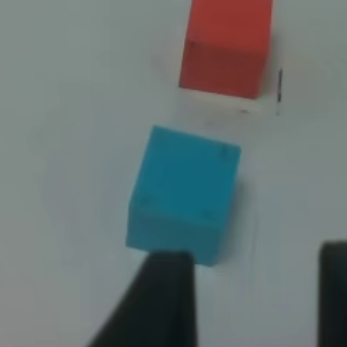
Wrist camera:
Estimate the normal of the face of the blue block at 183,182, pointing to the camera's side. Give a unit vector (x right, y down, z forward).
(0.05, -0.44, -0.90)
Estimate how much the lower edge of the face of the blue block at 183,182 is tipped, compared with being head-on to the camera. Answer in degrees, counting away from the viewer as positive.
-26
